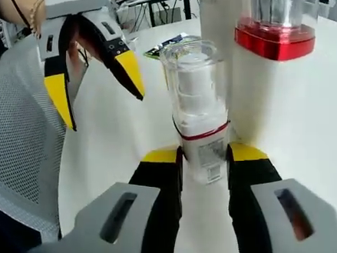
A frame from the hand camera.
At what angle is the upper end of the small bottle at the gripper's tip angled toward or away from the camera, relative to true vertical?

away by 5°

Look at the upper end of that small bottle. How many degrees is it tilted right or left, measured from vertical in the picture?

left by 7°

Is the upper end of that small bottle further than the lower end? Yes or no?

no

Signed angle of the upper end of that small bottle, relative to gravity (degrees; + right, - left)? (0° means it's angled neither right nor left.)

0

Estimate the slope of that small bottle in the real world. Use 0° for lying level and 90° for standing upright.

85°

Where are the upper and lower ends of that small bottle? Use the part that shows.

(191, 40) and (209, 183)

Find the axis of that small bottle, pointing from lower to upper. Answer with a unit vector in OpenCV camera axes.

[-0.20, -0.72, -0.66]

